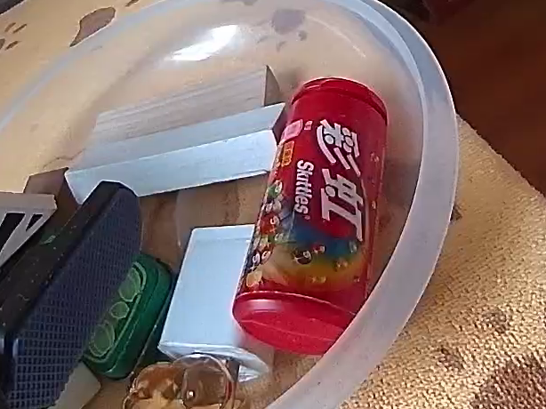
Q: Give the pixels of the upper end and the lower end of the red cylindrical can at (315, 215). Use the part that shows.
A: (343, 78) and (288, 351)
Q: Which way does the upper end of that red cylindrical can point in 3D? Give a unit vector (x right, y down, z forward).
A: [0.22, -0.79, 0.57]
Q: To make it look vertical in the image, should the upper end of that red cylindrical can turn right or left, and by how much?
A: turn it left by 11°
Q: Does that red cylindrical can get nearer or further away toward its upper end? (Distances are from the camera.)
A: further away
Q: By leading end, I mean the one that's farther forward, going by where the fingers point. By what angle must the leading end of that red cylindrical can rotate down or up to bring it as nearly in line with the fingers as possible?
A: turn it down by 20°
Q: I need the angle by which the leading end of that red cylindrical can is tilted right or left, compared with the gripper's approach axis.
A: right by 6°
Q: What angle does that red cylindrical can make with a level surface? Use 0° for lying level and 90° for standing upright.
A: 2°
